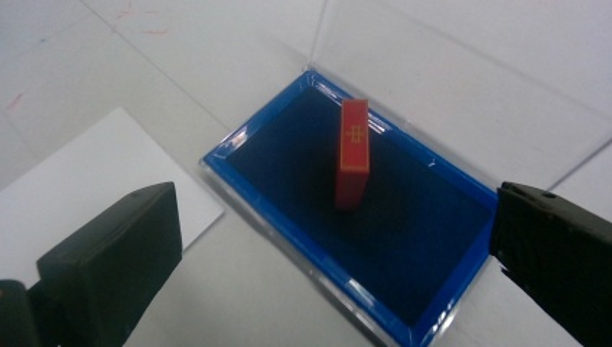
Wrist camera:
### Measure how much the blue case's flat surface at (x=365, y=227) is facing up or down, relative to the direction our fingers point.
43 degrees up.

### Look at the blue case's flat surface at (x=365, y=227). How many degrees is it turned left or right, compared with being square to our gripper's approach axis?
3 degrees left.

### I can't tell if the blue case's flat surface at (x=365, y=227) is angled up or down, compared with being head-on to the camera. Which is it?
Up.

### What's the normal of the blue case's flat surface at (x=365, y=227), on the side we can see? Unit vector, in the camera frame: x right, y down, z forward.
(-0.03, -0.44, -0.90)

